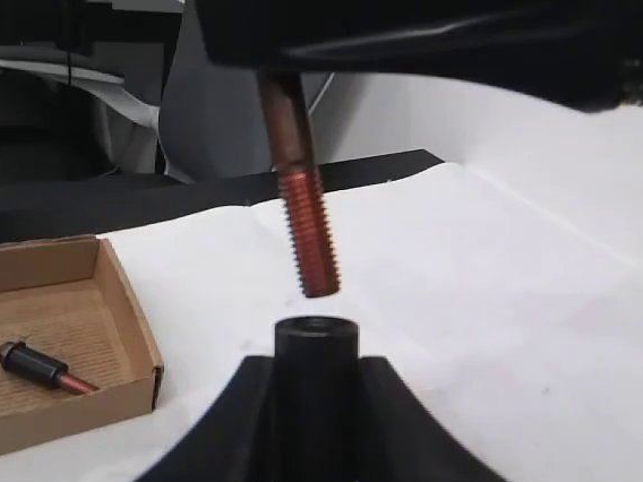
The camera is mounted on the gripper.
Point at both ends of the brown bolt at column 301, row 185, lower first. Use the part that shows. column 324, row 296 and column 276, row 69
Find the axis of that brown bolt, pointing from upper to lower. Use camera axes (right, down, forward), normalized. (0.21, 0.97, 0.10)
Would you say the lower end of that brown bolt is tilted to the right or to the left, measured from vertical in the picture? right
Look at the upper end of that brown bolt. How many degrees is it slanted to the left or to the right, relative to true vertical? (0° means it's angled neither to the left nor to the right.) left by 27°
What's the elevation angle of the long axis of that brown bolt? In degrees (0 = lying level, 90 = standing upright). 55°
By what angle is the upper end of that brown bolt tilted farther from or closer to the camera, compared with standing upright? farther by 26°
